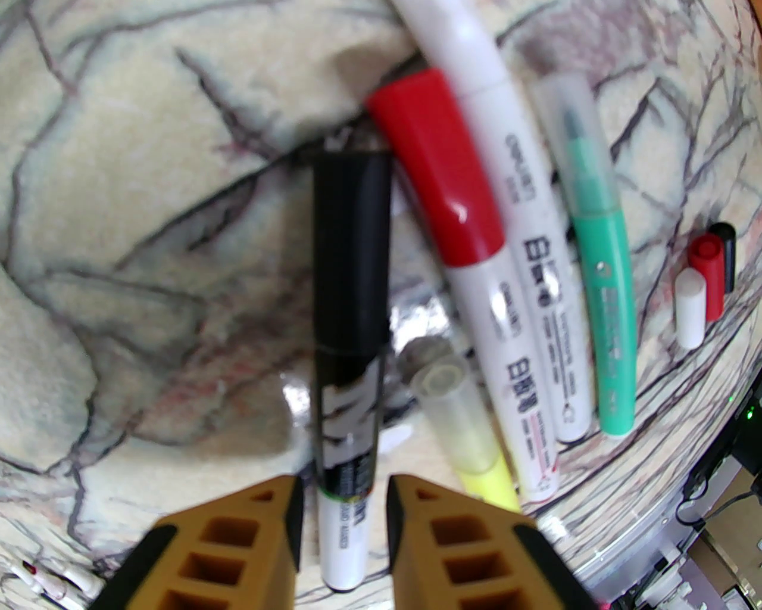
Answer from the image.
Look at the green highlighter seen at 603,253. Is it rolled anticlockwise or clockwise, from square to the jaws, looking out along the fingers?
Anticlockwise.
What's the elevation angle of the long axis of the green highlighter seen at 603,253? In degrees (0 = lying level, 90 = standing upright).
1°.
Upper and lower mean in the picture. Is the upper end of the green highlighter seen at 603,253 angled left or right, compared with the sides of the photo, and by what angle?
Left by 10°.
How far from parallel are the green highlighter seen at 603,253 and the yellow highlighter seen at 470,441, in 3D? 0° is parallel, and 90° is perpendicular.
5°.
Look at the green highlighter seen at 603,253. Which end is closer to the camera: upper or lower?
Upper.
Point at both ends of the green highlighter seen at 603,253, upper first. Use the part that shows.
553,75 and 614,438
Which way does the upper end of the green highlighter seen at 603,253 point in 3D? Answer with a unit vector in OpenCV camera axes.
x=-0.41, y=-0.81, z=-0.43
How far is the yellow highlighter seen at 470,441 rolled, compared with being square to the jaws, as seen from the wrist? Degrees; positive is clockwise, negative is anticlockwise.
-31
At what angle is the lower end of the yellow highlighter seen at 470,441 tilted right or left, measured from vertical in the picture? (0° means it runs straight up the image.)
Right by 28°.
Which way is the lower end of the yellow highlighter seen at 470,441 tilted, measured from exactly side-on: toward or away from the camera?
Away.
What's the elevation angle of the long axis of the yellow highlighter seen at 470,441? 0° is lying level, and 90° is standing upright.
6°.
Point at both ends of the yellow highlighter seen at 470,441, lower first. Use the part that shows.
508,517 and 428,363
